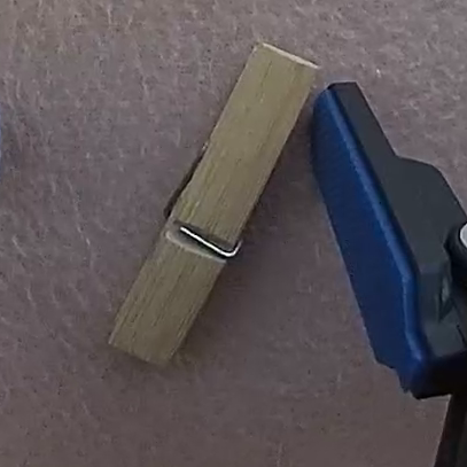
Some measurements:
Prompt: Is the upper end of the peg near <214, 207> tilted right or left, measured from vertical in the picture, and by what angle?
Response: 26° right

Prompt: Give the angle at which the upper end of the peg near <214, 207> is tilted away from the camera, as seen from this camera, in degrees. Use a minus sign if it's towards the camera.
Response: -10

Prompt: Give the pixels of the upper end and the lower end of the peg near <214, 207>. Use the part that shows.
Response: <287, 51> and <134, 359>

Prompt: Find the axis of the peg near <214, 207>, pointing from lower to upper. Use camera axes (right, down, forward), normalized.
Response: (0.43, -0.88, -0.19)

